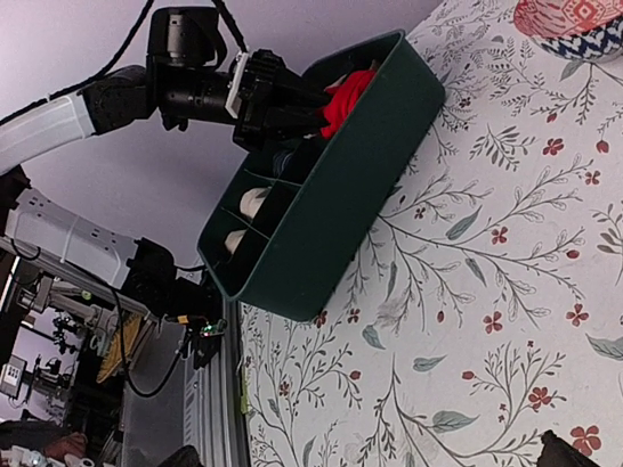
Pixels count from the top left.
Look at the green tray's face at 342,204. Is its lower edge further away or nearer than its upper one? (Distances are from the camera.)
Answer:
Further away
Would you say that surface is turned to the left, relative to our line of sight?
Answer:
No
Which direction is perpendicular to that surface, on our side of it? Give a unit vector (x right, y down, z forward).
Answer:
[0.46, 0.22, -0.86]
